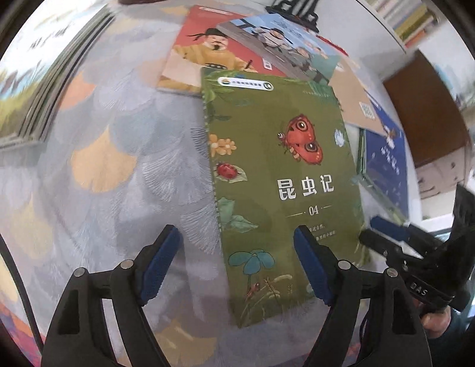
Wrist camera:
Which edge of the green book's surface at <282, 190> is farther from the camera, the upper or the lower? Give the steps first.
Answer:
Normal (right, down, forward): x=0.31, y=-0.20, z=-0.93
Result: upper
